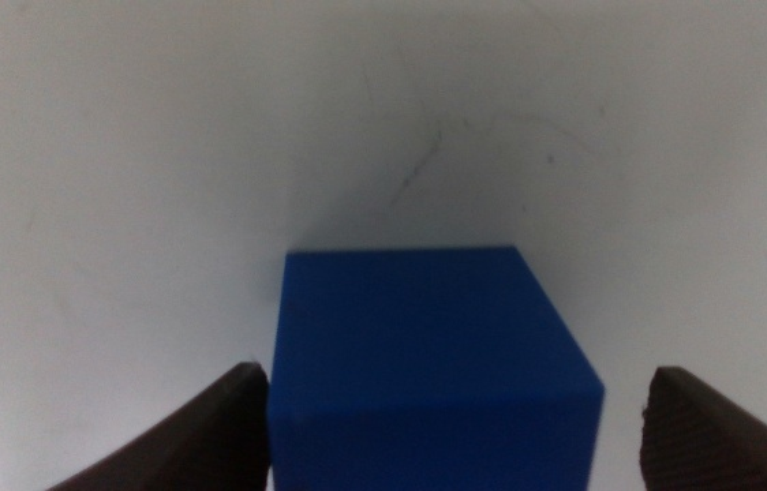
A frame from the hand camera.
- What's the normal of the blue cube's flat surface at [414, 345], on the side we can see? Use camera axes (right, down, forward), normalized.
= (0.07, -0.90, -0.43)
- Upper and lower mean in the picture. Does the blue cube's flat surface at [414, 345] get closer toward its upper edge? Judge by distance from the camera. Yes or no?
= no
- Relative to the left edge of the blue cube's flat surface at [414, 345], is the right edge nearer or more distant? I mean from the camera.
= more distant
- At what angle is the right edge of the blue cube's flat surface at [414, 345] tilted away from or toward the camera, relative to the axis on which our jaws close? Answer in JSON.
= {"direction": "away", "degrees": 5}
